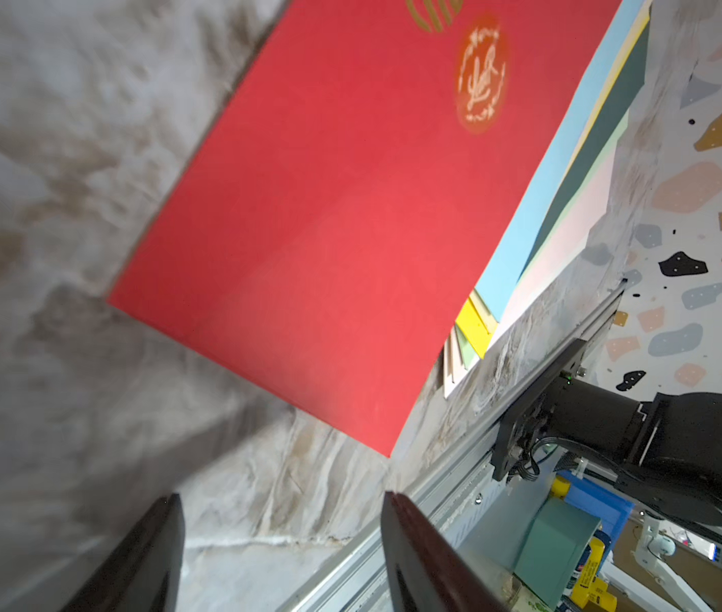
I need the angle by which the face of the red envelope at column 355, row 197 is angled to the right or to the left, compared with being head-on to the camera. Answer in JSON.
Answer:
{"direction": "right", "degrees": 44}
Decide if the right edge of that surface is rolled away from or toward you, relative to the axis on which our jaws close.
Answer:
Away.
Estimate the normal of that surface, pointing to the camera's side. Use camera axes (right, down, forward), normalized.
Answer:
x=0.71, y=0.27, z=-0.65
